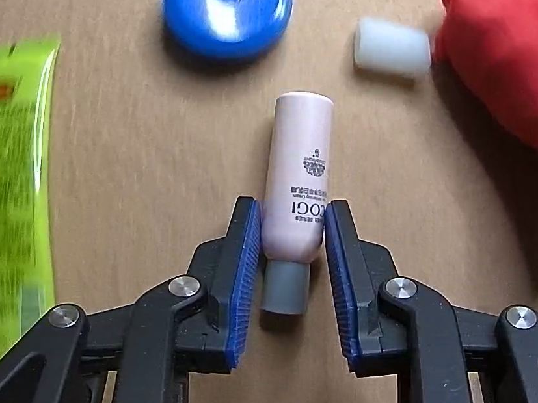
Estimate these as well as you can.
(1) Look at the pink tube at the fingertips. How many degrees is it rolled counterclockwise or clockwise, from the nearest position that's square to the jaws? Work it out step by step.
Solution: Ends: upper (309, 92); lower (279, 322)
Axis, lower to upper (right, down, forward): (0.14, -0.99, 0.09)
Fingers: (0.04, -0.49, 0.87)
Result: 9 degrees clockwise.
